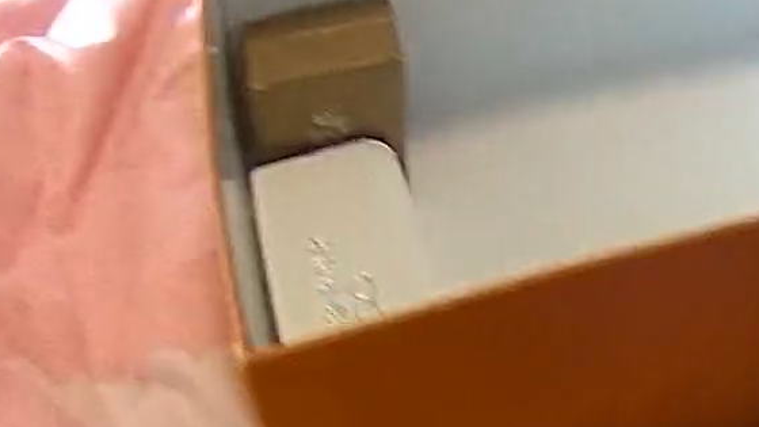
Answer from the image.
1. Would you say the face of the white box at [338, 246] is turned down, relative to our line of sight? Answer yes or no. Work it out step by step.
Normal (right, down, forward): x=-0.01, y=-0.75, z=-0.66
Result: no
